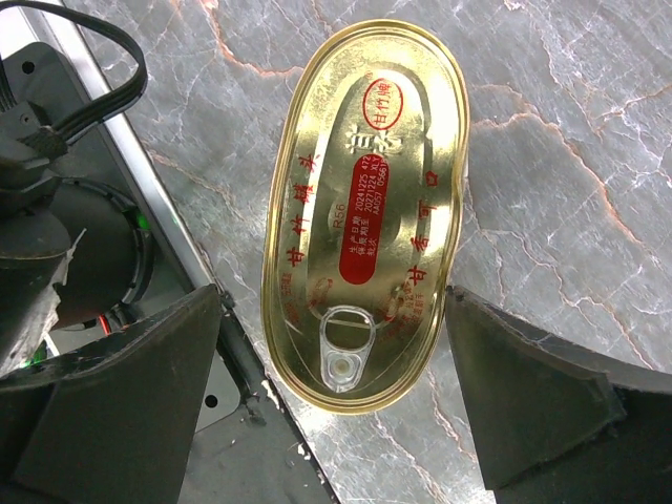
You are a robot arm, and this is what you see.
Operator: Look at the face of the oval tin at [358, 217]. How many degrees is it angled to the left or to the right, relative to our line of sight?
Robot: 2° left.
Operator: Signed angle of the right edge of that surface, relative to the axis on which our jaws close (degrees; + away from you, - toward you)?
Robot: -5
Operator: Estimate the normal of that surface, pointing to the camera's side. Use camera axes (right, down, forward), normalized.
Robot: [-0.08, 0.03, -1.00]
